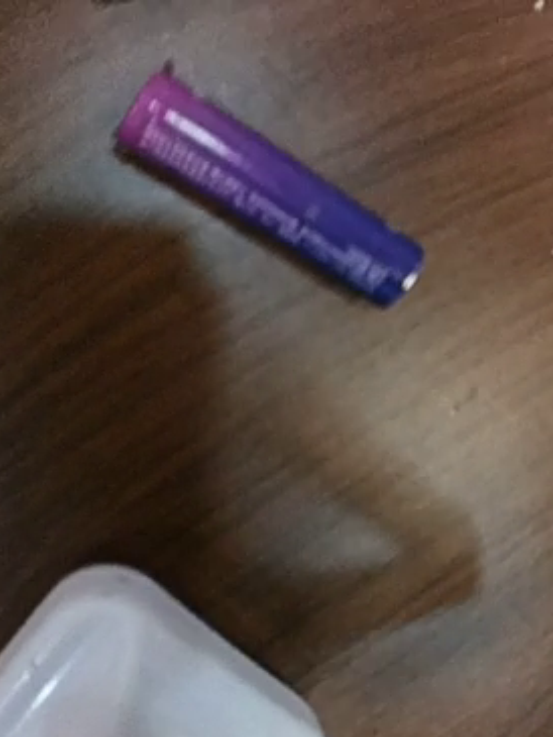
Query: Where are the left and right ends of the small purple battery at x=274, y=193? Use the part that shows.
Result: x=130, y=105 and x=413, y=284
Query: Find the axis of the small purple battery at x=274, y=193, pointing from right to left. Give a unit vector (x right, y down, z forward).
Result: x=-0.86, y=-0.47, z=-0.21
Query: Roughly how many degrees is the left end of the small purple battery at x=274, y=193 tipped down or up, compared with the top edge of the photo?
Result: 32° up.
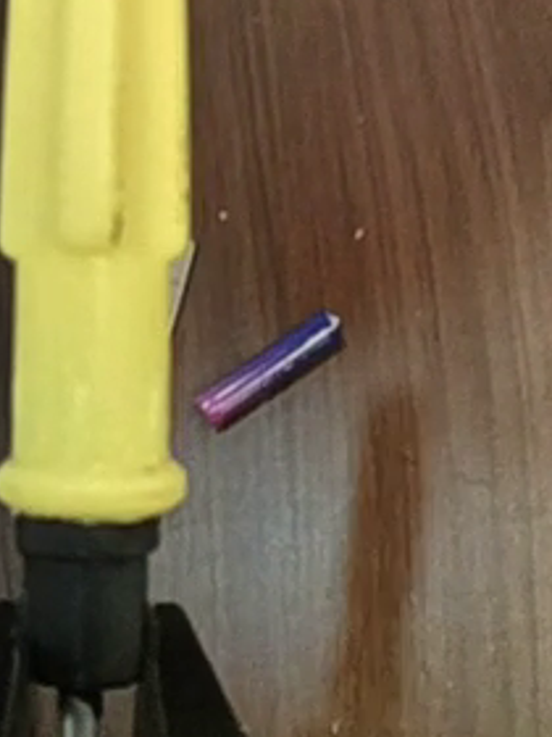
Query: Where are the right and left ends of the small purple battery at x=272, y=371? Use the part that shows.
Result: x=340, y=322 and x=204, y=418
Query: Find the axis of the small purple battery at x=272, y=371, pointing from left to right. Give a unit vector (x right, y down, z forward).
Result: x=0.82, y=-0.57, z=0.05
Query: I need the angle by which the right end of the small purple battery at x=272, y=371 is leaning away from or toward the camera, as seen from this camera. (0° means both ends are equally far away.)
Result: 3° away.
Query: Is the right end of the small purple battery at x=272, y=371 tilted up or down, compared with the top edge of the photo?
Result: Up.
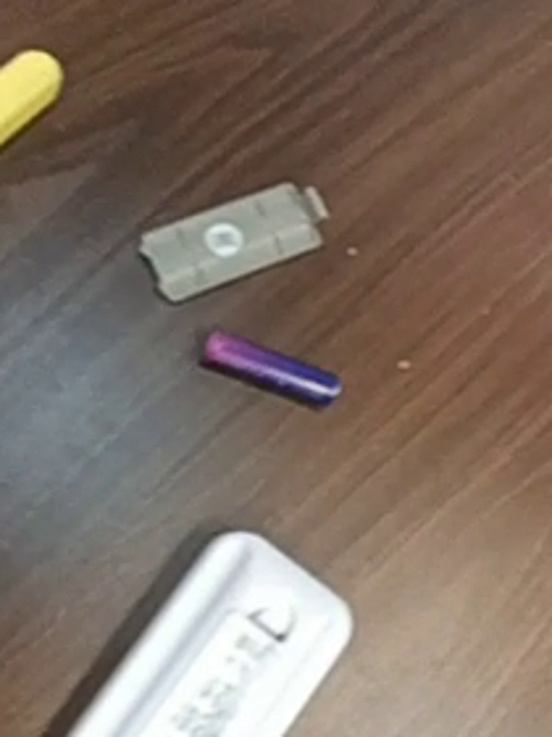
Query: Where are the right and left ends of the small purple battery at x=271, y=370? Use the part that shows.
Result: x=338, y=396 and x=204, y=344
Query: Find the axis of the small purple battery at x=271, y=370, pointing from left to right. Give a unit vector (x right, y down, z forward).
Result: x=0.91, y=0.36, z=0.19
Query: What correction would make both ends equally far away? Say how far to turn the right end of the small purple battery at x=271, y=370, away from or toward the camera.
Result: Turn it 11° toward the camera.
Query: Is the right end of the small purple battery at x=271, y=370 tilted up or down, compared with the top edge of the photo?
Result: Down.
